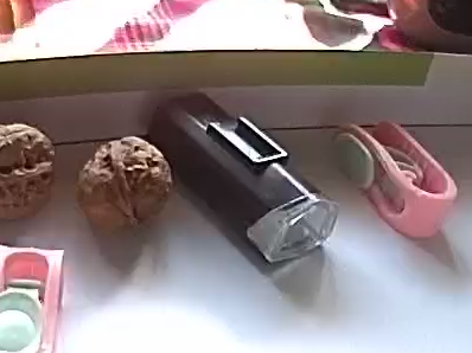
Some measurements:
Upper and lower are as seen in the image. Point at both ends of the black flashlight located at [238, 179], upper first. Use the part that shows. [164, 103] and [312, 255]
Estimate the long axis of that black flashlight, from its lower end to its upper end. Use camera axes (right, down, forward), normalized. [-0.61, -0.63, 0.49]
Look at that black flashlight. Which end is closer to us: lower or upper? Lower
